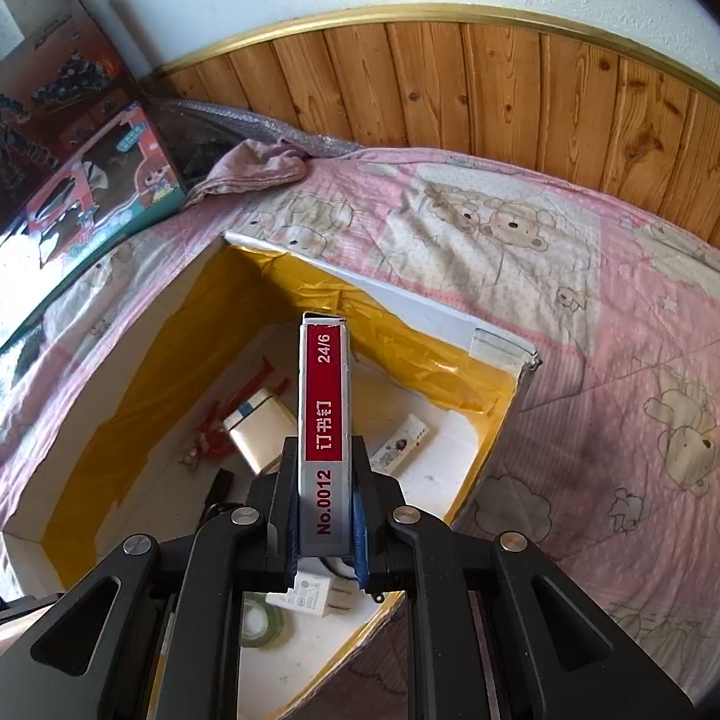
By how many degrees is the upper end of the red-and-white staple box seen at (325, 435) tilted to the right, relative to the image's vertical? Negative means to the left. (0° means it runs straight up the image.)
0
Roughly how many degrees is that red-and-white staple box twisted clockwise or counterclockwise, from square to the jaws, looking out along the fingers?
0°
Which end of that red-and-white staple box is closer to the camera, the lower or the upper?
the lower end
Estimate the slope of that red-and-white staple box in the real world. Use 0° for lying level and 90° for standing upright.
8°
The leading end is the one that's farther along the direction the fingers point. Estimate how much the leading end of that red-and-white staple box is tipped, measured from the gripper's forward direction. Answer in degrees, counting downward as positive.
-52
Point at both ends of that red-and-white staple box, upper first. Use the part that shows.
(324, 312) and (325, 558)
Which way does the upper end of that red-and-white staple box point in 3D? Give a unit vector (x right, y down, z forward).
(-0.04, -0.93, 0.37)
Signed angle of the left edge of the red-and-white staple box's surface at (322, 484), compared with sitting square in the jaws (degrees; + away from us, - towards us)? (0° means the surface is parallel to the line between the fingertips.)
-5
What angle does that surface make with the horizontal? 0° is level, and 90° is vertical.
22°
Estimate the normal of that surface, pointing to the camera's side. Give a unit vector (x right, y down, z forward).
(0.19, -0.34, -0.92)
